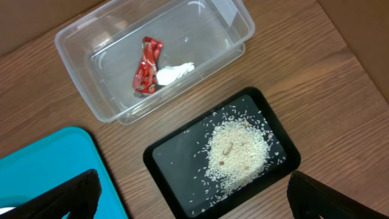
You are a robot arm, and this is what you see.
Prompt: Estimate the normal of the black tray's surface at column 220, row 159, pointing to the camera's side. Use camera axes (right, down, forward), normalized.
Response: [-0.01, -0.08, -1.00]

